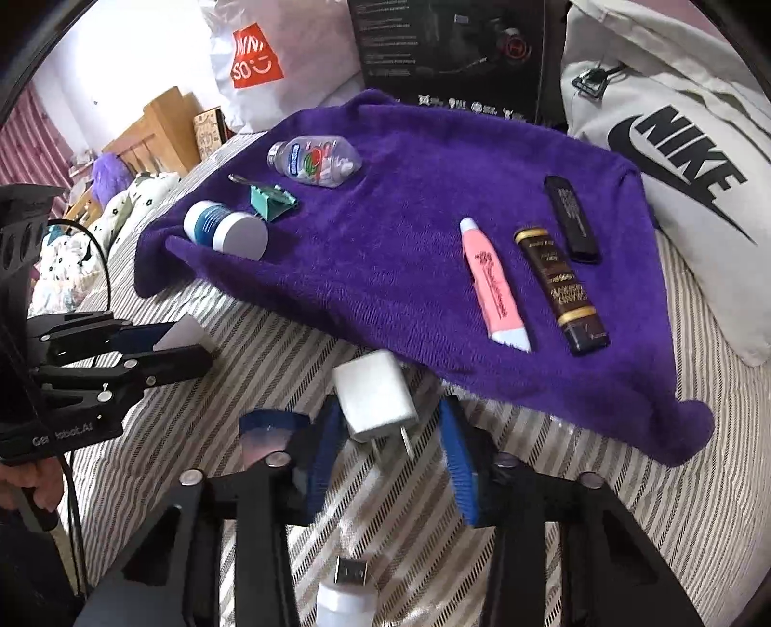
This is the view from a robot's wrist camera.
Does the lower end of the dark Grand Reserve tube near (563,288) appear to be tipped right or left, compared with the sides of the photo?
Right.
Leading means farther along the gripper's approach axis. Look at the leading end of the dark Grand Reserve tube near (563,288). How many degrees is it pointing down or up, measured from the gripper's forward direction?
Up by 45 degrees.
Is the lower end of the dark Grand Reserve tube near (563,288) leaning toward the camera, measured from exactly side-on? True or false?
True.
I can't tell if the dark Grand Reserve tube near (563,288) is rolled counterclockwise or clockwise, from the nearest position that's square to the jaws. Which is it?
Counterclockwise.
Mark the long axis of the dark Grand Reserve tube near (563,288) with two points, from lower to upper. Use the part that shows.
(593,353) and (526,225)
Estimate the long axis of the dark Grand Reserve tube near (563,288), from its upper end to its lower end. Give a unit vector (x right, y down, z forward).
x=0.15, y=0.83, z=-0.54
